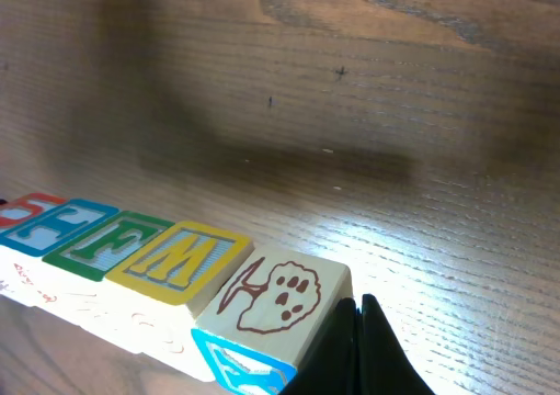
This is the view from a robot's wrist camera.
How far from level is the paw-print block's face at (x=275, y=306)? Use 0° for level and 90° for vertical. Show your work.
Normal (right, down, forward): (-0.19, -0.81, -0.55)
Up: (-0.50, 0.12, -0.86)
Result: 62 degrees
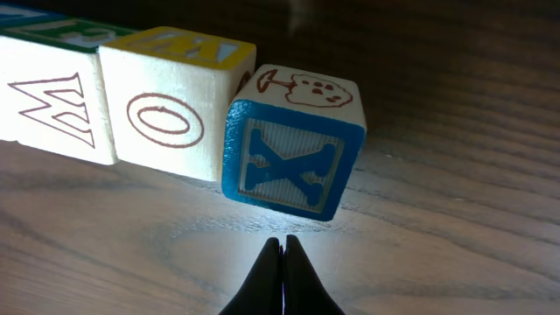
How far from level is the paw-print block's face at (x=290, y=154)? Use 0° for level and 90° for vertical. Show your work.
Normal (right, down, forward): (-0.14, 0.50, -0.85)
Up: (-0.16, 0.52, -0.84)
Result: 1 degree
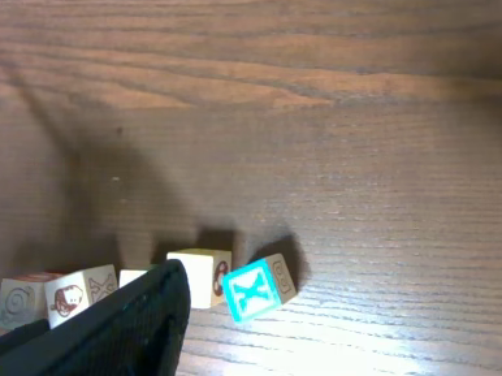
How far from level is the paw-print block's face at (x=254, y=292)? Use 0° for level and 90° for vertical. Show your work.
Normal (right, down, forward): (-0.31, 0.06, -0.95)
Up: (-0.39, -0.05, -0.92)
Result: 8 degrees
